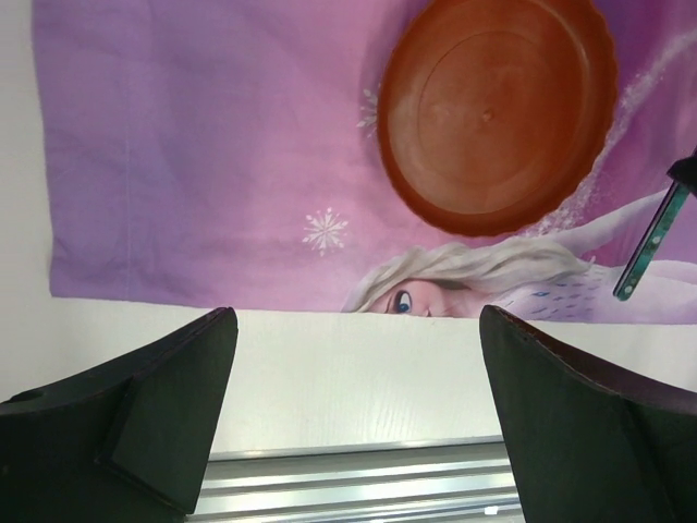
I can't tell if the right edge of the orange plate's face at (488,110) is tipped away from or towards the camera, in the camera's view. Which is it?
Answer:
away
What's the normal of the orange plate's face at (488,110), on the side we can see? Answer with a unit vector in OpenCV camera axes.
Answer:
x=0.16, y=0.39, z=-0.91
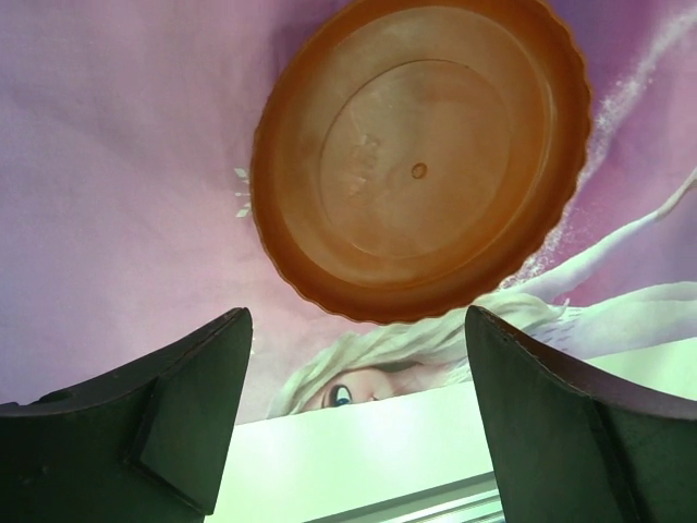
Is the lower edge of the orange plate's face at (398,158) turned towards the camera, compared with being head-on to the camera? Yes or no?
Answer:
no
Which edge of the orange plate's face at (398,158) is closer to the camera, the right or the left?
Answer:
left
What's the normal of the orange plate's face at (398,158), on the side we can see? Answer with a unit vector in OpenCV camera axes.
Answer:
x=0.25, y=0.51, z=-0.82
